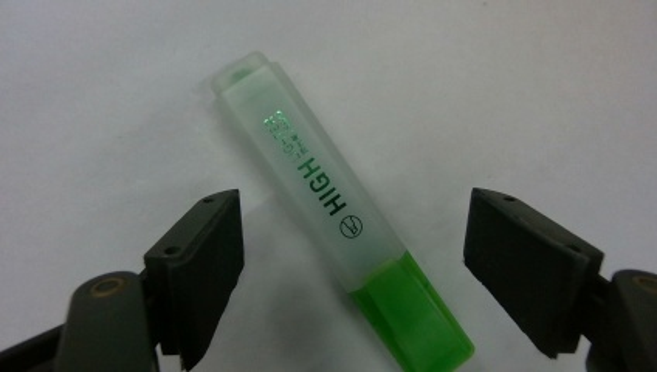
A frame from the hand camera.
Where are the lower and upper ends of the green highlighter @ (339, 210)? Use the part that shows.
(450, 371) and (235, 61)
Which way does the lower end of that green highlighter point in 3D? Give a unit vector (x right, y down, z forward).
x=0.57, y=0.82, z=0.00
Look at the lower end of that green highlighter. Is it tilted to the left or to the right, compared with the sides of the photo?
To the right
